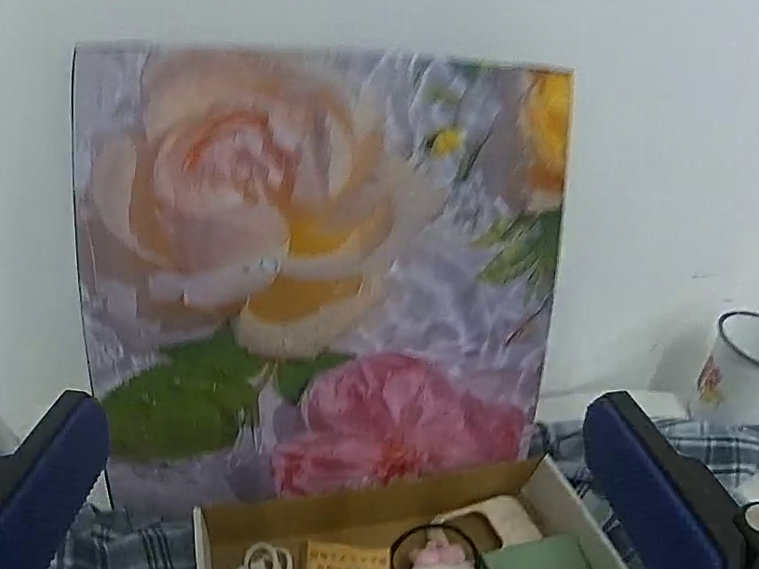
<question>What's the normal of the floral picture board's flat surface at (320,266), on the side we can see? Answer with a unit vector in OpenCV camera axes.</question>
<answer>x=0.27, y=0.28, z=-0.92</answer>
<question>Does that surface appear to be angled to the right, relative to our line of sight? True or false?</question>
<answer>True</answer>
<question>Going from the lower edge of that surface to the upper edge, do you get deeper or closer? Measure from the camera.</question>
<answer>Closer</answer>
